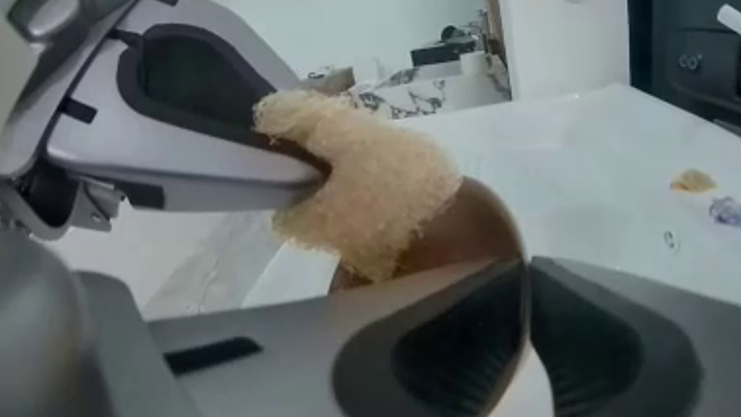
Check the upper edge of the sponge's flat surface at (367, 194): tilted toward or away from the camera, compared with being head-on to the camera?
toward the camera
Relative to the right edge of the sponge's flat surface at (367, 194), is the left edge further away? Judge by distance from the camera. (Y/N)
Y
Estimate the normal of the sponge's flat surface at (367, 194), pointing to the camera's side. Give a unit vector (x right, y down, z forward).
x=-0.12, y=0.64, z=-0.76
